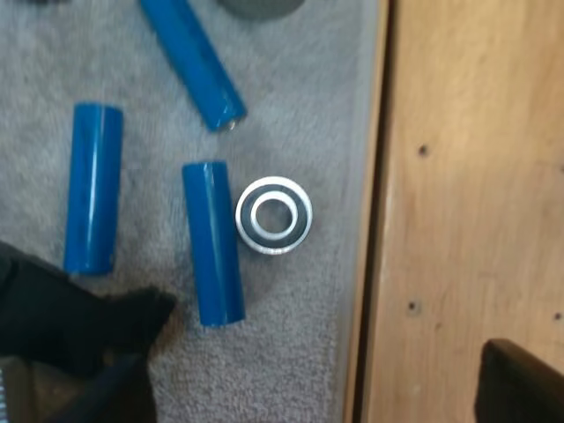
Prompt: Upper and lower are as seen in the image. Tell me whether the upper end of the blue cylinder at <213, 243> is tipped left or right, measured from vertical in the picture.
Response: Left.

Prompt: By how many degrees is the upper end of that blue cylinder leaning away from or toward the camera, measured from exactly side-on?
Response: 0 deg.

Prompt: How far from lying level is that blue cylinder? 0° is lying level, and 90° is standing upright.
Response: 0 deg.

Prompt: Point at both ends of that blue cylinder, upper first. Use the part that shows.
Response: <202, 162> and <225, 324>

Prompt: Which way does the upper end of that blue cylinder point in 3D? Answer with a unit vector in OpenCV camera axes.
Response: (-0.14, -0.99, 0.04)

